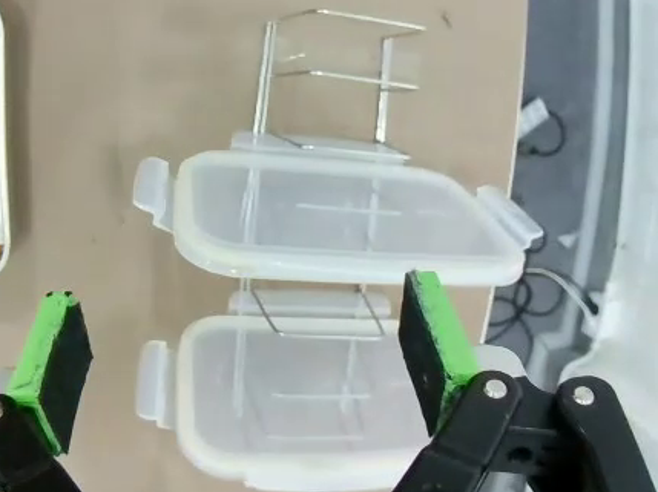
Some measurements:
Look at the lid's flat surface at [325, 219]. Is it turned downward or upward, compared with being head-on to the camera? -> Up
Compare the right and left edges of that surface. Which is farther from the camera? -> Right
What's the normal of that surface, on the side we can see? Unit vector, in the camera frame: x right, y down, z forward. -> [0.19, -0.87, -0.45]
